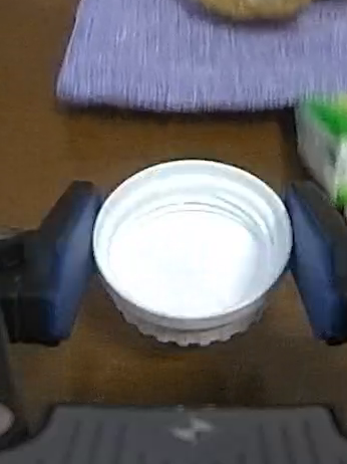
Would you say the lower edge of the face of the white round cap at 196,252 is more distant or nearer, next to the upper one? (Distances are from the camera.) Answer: Nearer
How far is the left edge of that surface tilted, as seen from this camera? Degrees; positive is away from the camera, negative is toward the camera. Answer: 0
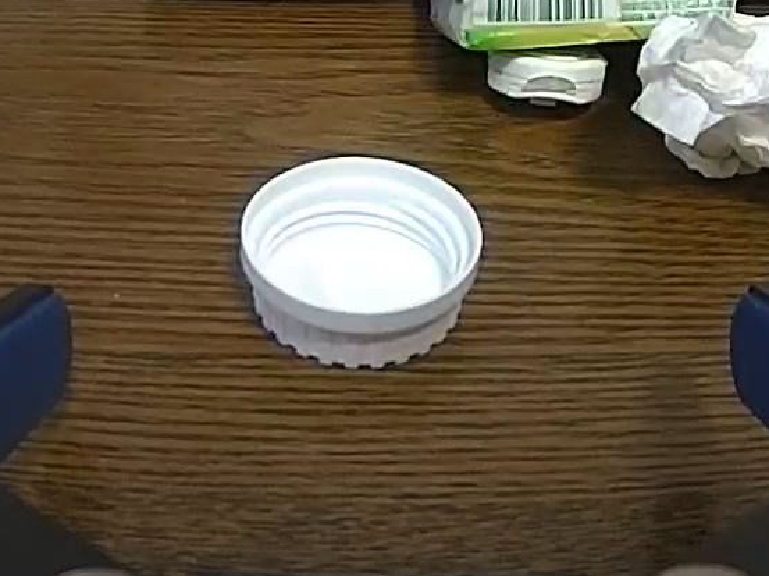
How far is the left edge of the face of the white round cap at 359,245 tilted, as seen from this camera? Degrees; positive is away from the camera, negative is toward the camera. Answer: -6
